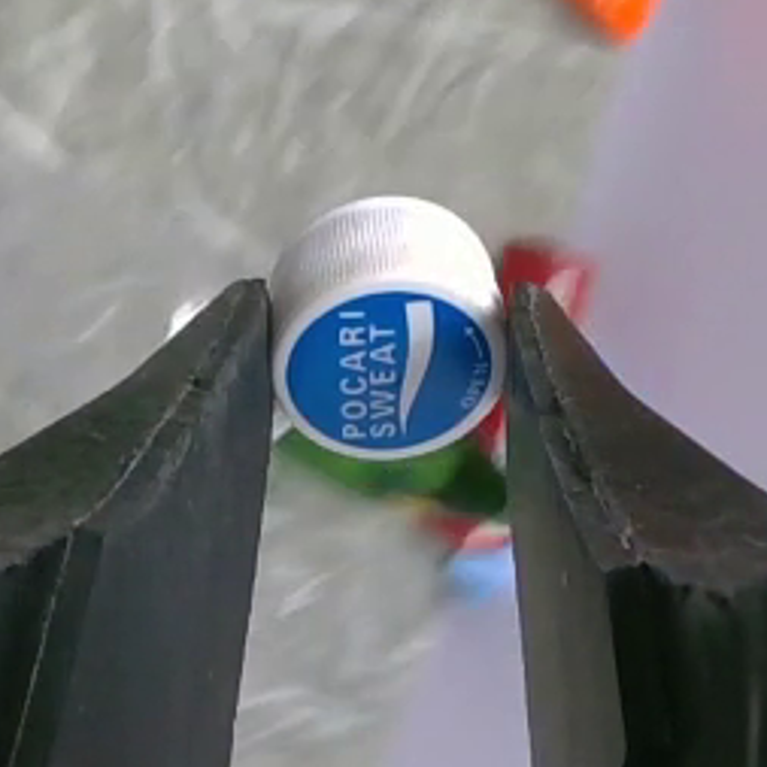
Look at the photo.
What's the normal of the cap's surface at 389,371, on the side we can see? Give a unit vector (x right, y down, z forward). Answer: [0.08, 0.66, -0.75]
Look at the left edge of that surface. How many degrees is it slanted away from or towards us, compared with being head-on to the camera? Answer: towards by 6 degrees
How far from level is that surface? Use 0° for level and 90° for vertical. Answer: 42 degrees
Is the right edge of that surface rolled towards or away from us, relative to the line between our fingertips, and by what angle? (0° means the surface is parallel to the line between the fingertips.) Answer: away by 7 degrees
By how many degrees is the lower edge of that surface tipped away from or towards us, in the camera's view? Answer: away by 41 degrees
